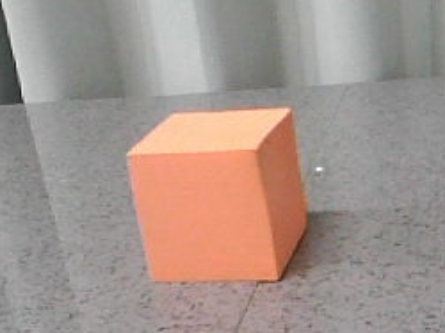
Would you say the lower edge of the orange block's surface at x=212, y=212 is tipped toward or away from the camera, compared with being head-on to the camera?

away from the camera

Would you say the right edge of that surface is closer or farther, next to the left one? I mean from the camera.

closer

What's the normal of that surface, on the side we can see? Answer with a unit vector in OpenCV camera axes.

(-0.27, 0.34, -0.90)

